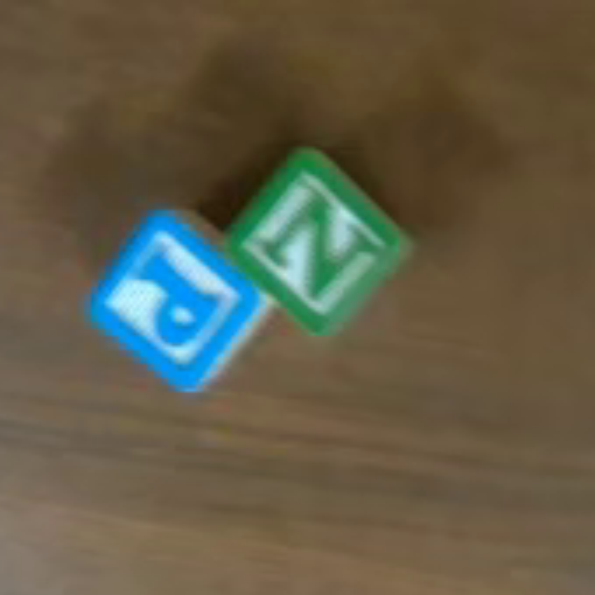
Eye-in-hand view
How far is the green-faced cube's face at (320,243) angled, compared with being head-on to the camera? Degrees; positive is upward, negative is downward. -2
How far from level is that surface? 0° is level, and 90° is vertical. 1 degree
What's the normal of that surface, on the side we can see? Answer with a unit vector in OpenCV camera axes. x=-0.14, y=0.09, z=-0.99
